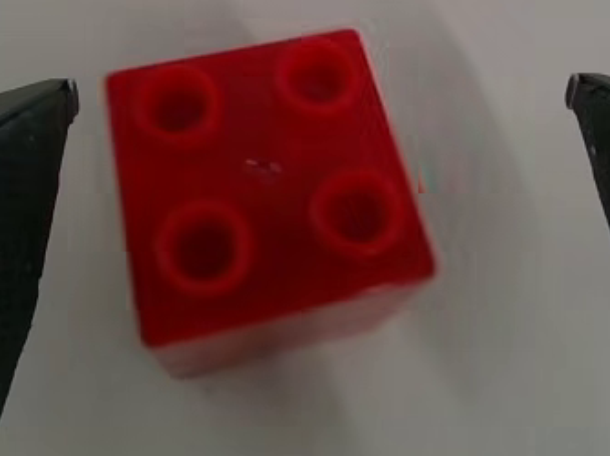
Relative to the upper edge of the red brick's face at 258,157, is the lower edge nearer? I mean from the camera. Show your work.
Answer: Normal (right, down, forward): (0.05, -0.22, -0.97)
Result: Yes.
